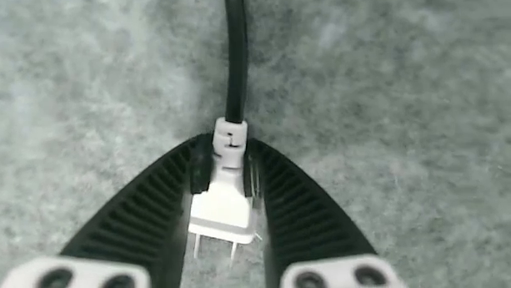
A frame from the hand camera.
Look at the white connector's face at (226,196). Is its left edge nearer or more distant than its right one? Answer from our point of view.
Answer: More distant
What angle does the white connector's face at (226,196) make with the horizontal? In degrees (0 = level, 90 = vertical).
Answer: 5°
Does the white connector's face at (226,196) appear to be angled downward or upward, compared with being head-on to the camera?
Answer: Downward
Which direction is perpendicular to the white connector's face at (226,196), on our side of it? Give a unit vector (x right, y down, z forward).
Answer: x=-0.11, y=0.52, z=-0.85
